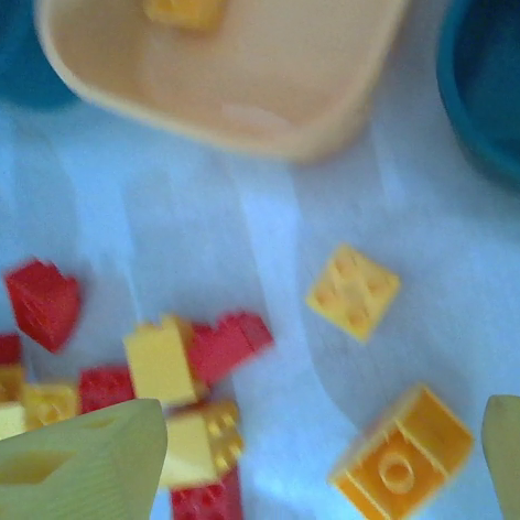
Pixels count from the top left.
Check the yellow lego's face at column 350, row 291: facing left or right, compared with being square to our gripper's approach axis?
left
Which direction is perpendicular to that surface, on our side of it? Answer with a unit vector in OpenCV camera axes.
(-0.33, -0.04, -0.94)
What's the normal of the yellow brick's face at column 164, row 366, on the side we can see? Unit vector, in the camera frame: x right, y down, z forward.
(-0.35, -0.04, -0.94)
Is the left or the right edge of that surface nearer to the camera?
right
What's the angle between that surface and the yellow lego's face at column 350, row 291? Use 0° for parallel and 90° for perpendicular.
1 deg
